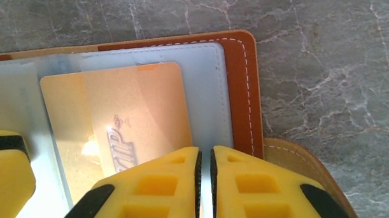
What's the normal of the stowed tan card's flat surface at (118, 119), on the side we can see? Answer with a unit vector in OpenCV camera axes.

(-0.17, 0.35, -0.92)

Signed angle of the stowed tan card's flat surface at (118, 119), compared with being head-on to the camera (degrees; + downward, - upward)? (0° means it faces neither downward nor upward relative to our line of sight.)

24

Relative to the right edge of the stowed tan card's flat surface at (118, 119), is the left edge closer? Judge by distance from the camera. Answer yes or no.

no

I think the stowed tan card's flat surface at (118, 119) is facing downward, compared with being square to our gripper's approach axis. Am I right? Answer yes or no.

no

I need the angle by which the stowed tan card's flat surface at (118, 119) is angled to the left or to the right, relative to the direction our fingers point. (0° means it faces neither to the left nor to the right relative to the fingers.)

7 degrees to the left

